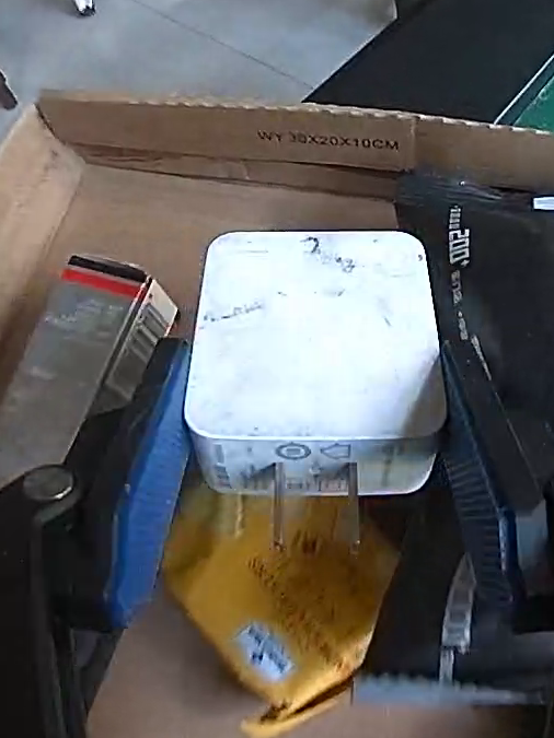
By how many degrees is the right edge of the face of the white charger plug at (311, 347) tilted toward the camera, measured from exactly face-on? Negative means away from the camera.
1
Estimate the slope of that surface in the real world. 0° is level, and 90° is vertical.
13°
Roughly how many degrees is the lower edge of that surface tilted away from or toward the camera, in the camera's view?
Toward the camera by 30°
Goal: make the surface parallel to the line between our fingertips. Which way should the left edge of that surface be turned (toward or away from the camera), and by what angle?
Turn it toward the camera by 1°
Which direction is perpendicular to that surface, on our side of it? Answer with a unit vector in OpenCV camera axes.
x=-0.06, y=-0.47, z=-0.88
